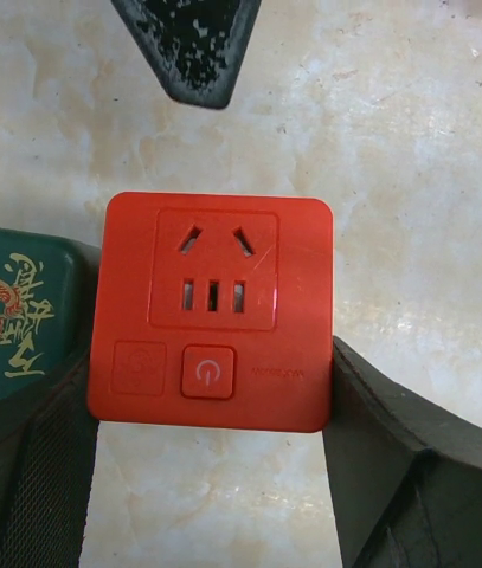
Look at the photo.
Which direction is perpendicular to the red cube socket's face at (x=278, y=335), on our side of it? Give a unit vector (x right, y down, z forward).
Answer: (0.00, -0.23, -0.97)
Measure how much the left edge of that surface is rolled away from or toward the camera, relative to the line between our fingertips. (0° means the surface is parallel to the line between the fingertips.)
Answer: away from the camera by 3 deg
